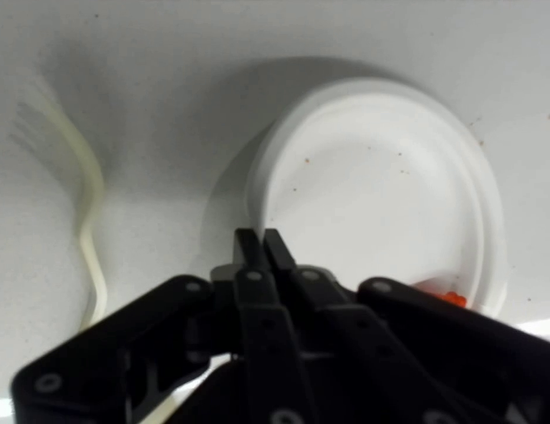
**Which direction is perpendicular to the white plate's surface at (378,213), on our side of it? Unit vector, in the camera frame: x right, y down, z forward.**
x=0.37, y=0.18, z=-0.91

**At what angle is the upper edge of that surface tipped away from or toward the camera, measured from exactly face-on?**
12 degrees toward.

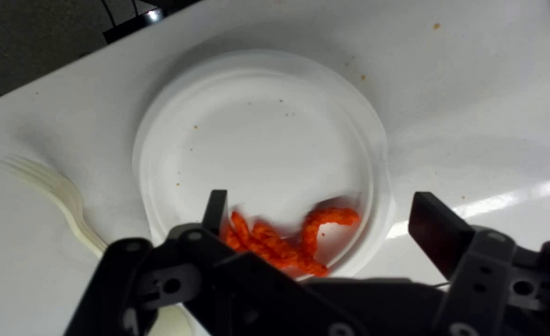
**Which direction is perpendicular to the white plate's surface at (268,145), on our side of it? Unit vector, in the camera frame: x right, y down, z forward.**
x=-0.05, y=0.30, z=-0.95

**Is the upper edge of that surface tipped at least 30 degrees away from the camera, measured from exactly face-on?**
Nope.

